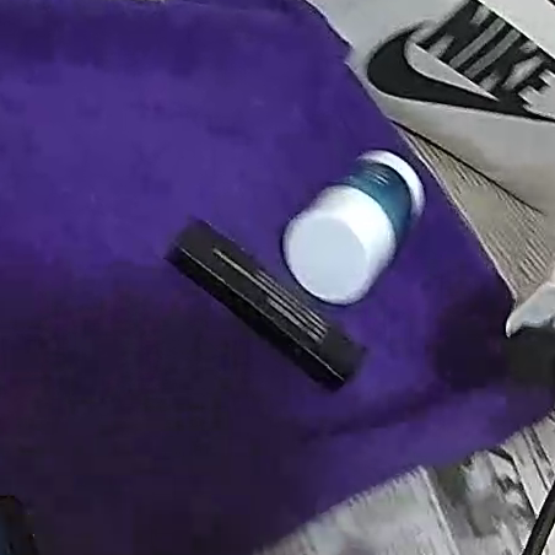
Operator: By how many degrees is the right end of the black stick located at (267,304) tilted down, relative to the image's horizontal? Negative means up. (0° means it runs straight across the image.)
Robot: 40
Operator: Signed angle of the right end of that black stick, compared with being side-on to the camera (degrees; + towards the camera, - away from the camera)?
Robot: -5
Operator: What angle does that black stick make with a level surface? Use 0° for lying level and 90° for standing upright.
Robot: 1°
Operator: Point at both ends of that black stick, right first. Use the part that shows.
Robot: (352,378) and (179,233)
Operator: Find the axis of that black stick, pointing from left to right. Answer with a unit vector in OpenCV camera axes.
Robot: [0.78, 0.62, 0.07]
